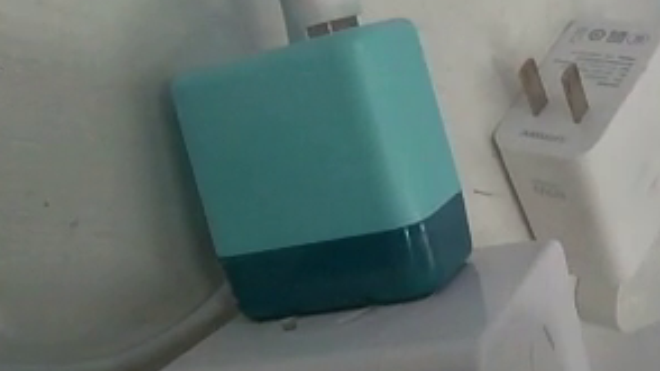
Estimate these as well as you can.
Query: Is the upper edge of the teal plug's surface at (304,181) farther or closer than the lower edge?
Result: Closer
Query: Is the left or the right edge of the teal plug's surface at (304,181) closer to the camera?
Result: The right edge
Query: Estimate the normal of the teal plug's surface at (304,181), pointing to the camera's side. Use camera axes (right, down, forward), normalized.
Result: x=-0.39, y=0.18, z=-0.90
